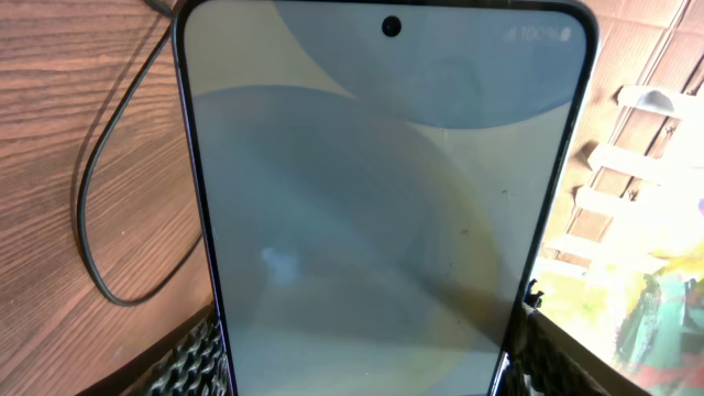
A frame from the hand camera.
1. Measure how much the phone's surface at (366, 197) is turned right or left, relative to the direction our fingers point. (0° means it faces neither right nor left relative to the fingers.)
1° left.
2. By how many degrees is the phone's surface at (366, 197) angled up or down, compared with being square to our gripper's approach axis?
2° up.
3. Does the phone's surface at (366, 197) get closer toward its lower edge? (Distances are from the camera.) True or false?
False.
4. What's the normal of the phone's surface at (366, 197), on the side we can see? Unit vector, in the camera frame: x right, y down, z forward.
[-0.02, 0.40, -0.92]
